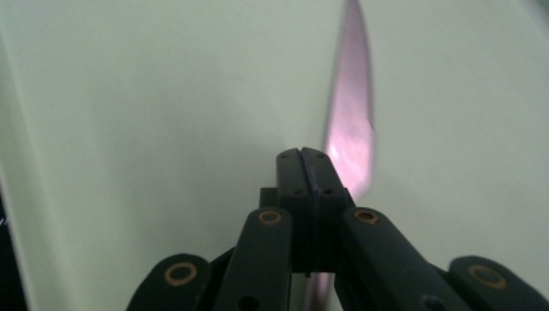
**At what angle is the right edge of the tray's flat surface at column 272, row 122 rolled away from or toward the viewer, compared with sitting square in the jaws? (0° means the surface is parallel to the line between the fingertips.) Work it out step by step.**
Normal (right, down, forward): x=-0.14, y=-0.16, z=-0.98
Line between the fingertips: x=1.00, y=0.01, z=0.01
Result: Toward the viewer by 8°.

